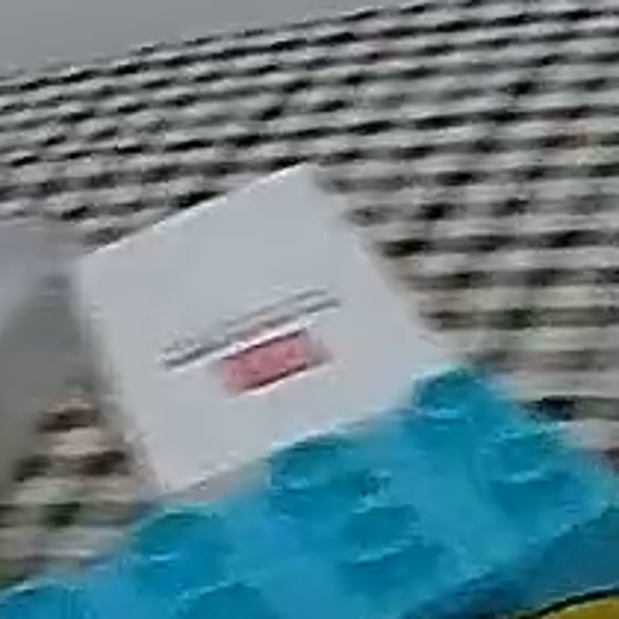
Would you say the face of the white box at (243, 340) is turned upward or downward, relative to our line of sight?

Upward.

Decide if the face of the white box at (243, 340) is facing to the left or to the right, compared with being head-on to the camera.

To the left.

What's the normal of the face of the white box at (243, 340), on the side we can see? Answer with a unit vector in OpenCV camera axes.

[-0.22, -0.84, -0.50]

